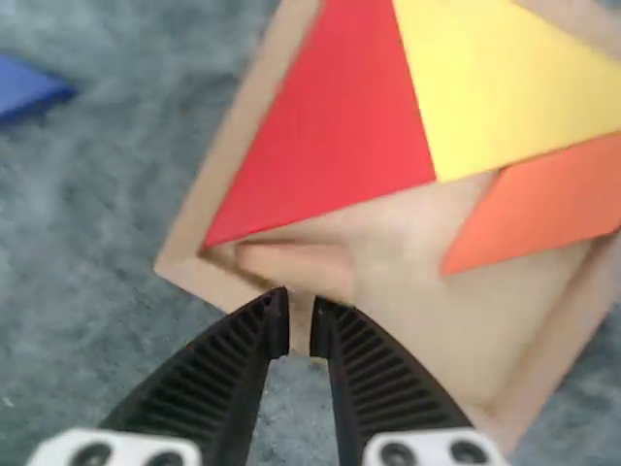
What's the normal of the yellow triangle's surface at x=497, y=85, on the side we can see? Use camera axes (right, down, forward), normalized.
x=-0.04, y=0.13, z=-0.99
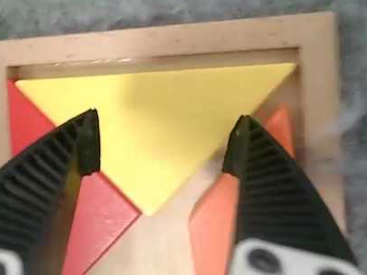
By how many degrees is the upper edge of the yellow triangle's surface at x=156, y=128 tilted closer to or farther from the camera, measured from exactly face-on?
closer by 11 degrees
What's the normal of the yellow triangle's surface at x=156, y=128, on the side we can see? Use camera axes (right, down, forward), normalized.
x=-0.19, y=0.20, z=-0.96
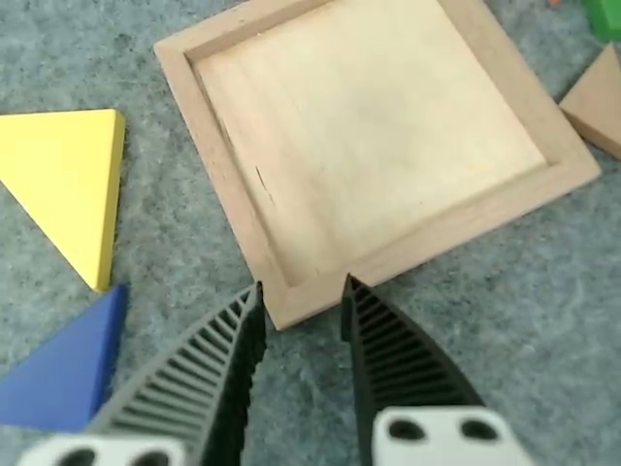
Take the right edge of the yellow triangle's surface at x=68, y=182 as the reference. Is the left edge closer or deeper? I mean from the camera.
deeper
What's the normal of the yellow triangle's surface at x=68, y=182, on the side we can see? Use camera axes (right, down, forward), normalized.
x=-0.11, y=-0.22, z=-0.97
